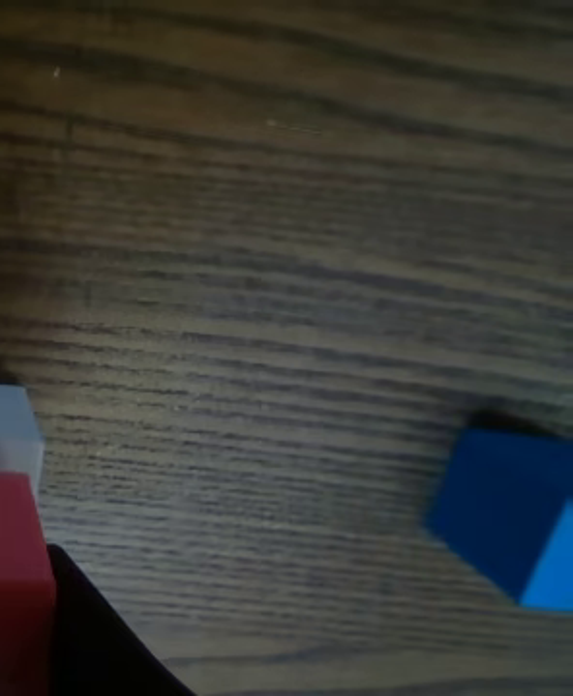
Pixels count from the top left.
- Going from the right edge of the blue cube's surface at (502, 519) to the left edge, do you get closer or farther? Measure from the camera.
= farther
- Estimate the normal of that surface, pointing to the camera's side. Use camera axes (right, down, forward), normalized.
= [-0.84, -0.14, -0.52]
